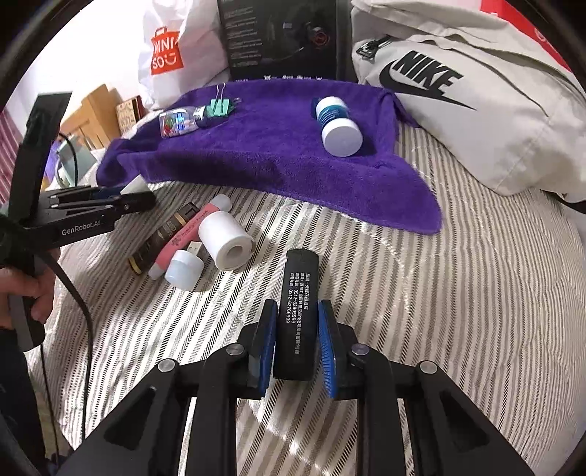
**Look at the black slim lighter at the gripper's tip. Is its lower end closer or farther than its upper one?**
closer

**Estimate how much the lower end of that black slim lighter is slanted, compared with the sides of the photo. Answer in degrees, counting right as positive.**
-5

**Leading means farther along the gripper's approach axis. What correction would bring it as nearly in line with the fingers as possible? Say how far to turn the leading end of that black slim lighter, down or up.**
turn it 42° down

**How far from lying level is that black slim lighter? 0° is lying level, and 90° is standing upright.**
2°

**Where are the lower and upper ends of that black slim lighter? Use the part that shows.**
(291, 380) and (303, 249)

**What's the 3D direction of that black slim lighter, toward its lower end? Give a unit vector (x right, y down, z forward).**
[-0.10, 0.81, -0.58]

